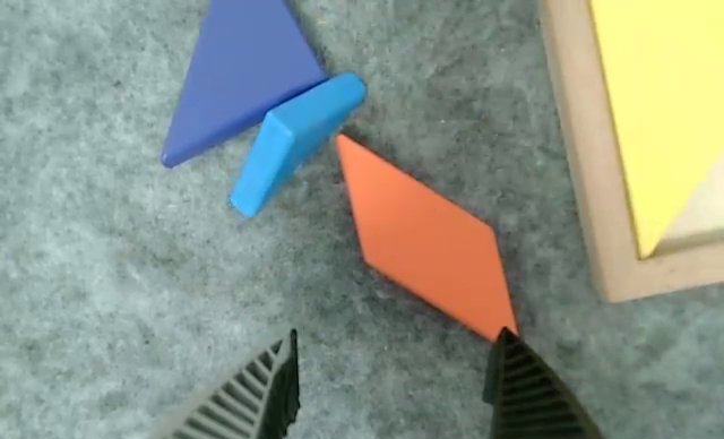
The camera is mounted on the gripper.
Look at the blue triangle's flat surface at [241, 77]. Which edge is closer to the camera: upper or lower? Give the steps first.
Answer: Normal (right, down, forward): [0.05, -0.09, -0.99]
Result: lower
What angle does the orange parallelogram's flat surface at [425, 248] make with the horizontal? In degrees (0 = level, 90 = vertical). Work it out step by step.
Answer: Normal (right, down, forward): [-0.01, -0.08, -1.00]
Up: [-0.03, -0.05, -1.00]
Result: 2°
